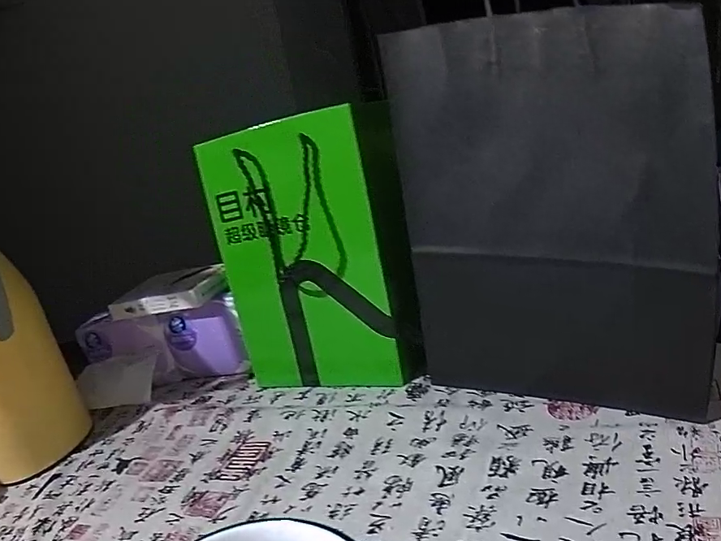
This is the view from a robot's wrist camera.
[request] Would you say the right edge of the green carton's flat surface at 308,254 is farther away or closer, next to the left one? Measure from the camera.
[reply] Closer
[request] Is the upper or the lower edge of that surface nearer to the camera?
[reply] Upper
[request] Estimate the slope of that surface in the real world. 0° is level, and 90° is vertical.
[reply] 87 deg
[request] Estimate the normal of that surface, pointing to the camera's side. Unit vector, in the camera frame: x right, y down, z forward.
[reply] (-0.41, 0.28, -0.87)
